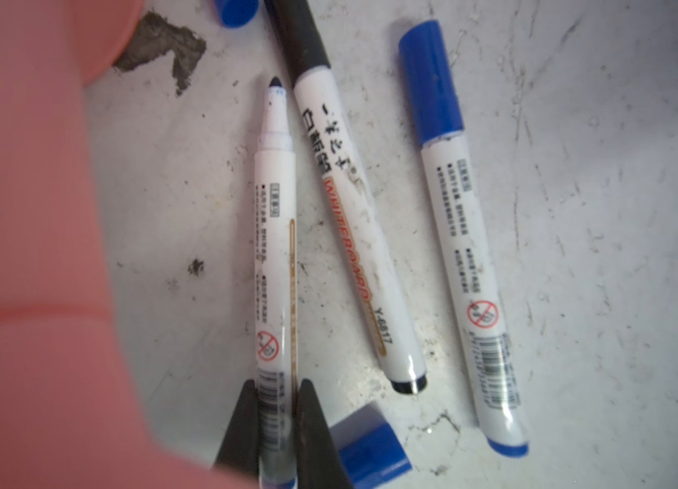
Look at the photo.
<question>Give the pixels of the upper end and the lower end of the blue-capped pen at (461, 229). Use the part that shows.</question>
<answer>(418, 24) and (509, 457)</answer>
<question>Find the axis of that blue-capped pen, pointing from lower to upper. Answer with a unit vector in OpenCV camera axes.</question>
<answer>x=-0.23, y=-0.97, z=-0.09</answer>
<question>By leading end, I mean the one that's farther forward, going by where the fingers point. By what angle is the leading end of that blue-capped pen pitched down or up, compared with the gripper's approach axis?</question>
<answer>up by 65 degrees</answer>
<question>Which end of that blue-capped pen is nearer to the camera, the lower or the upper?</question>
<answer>the upper end</answer>
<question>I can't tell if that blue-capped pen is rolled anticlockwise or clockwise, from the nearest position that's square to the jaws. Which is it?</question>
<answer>anticlockwise</answer>
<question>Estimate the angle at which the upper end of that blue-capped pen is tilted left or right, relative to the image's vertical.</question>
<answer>left by 12 degrees</answer>
